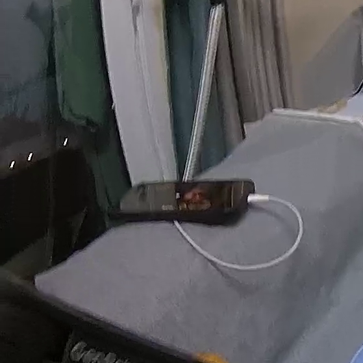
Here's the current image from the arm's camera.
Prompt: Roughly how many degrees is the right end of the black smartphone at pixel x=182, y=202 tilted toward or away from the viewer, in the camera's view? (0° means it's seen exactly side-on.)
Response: Toward the viewer by 28 deg.

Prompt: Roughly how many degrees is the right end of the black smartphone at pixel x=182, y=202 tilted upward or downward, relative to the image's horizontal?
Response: Upward by 1 deg.

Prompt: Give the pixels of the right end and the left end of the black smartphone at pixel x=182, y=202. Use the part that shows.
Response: x=254, y=201 and x=111, y=204

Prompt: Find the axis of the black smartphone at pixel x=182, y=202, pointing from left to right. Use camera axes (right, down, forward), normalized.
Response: [0.89, 0.00, -0.46]

